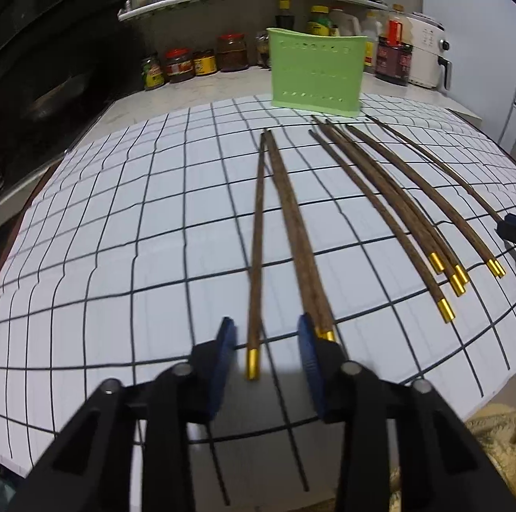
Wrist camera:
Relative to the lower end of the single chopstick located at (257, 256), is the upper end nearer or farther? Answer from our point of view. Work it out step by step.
Ends: upper (262, 132); lower (252, 381)
Axis, lower to upper (right, down, forward): [0.03, -0.80, 0.59]
Result: farther
